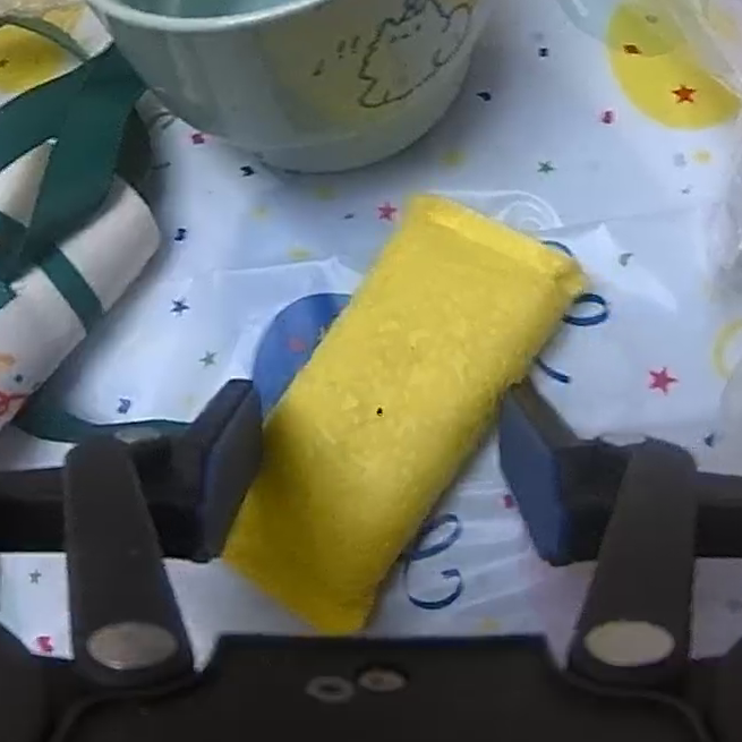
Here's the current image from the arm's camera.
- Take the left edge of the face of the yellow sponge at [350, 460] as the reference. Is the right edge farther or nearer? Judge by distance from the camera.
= nearer
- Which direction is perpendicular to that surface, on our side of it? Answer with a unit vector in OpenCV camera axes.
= (-0.20, -0.09, -0.97)
